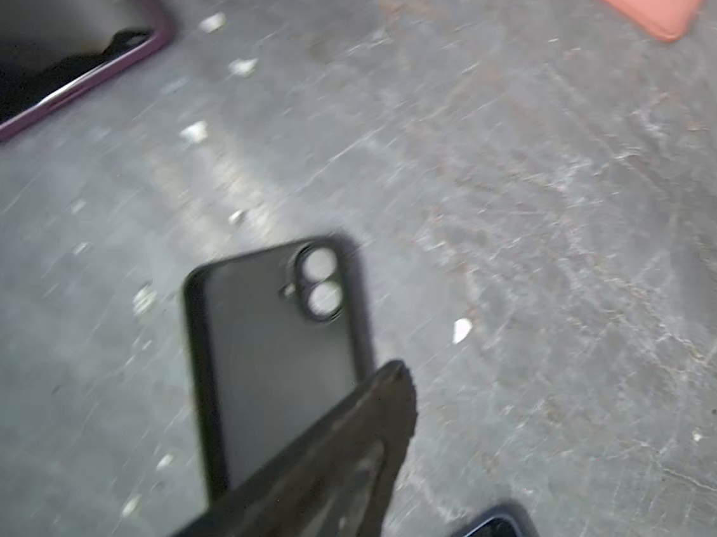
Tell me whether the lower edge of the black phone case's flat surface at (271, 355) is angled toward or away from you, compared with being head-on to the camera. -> away
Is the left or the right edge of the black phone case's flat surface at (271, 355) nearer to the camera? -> right
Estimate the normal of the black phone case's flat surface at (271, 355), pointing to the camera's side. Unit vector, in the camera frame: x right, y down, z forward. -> [-0.29, 0.09, -0.95]
